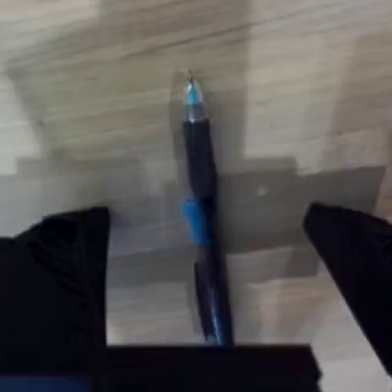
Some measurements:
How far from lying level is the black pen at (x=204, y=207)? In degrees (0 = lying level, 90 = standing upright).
0 deg.
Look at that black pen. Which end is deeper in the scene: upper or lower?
Lower.
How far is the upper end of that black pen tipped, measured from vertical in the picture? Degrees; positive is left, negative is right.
5
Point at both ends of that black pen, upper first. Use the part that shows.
(x=192, y=74) and (x=216, y=345)
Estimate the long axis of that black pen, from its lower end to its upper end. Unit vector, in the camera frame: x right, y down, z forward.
[-0.08, -0.89, -0.45]
